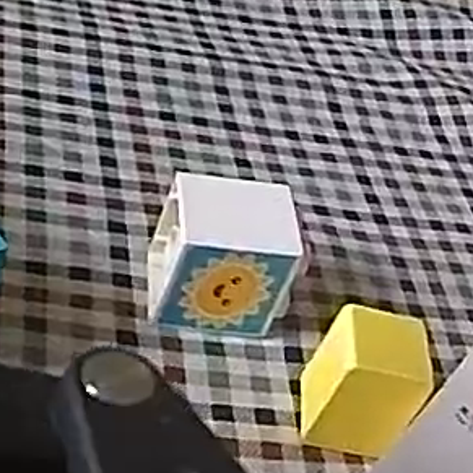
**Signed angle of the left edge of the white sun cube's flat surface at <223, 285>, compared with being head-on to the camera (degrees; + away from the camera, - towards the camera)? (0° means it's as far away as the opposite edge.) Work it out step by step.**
Normal (right, down, forward): (0.15, 0.62, -0.77)
Result: -10

